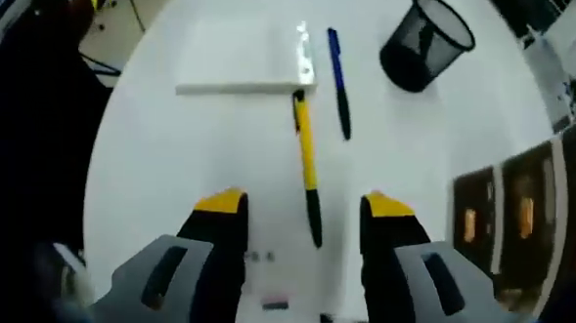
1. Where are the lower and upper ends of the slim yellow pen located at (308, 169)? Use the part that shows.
(318, 247) and (300, 89)
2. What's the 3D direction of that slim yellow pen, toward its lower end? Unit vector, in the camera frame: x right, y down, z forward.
(0.08, 0.98, -0.19)
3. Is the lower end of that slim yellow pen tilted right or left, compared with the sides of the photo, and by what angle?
6° right
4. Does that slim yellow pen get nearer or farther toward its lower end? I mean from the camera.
nearer
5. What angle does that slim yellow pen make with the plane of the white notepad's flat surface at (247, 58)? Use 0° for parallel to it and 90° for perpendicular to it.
0°
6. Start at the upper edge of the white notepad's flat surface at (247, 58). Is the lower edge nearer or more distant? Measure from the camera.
nearer
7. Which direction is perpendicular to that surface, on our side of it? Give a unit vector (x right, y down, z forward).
(0.08, -0.19, -0.98)
